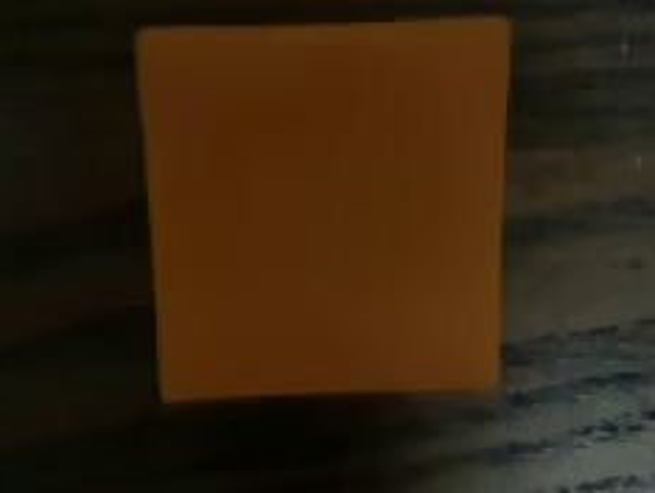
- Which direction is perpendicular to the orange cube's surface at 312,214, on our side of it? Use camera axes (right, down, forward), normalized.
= (0.05, 0.04, -1.00)
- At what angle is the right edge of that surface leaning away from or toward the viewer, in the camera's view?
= away by 2 degrees
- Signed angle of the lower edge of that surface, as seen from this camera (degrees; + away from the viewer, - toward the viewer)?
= 0
